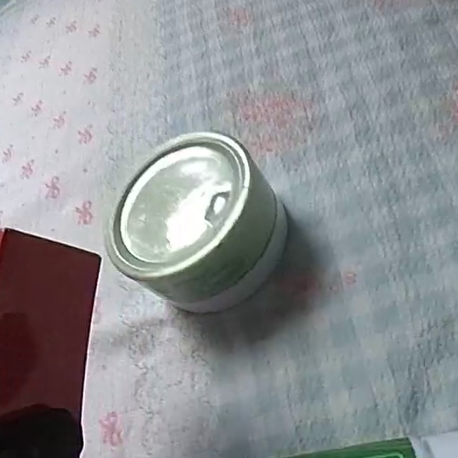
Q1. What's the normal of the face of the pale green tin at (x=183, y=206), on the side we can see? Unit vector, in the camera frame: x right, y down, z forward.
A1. [-0.44, -0.43, -0.79]

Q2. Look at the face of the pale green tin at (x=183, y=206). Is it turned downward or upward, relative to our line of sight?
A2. upward

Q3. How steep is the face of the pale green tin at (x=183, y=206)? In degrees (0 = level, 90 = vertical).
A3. 2 deg

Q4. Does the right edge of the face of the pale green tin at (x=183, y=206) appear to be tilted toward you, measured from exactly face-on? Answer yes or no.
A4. yes

